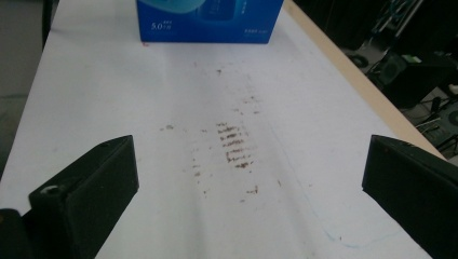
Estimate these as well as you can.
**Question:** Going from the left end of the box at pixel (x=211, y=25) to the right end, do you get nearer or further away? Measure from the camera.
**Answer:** further away

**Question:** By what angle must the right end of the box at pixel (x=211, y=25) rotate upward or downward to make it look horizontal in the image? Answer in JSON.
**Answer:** {"turn": "none", "degrees": 0}

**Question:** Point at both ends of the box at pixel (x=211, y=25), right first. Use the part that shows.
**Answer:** (x=280, y=26) and (x=139, y=25)

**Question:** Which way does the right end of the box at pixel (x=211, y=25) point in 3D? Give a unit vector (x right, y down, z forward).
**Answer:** (0.95, -0.12, 0.28)

